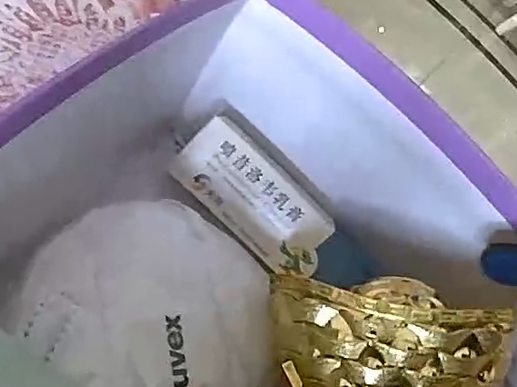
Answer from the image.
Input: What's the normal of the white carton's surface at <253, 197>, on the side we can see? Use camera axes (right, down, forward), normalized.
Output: x=-0.08, y=0.15, z=-0.99
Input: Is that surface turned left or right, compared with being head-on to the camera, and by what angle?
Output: 5 degrees left.
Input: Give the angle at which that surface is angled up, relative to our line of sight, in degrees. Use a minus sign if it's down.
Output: -9
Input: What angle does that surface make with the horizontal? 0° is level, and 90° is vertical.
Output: 51 degrees.
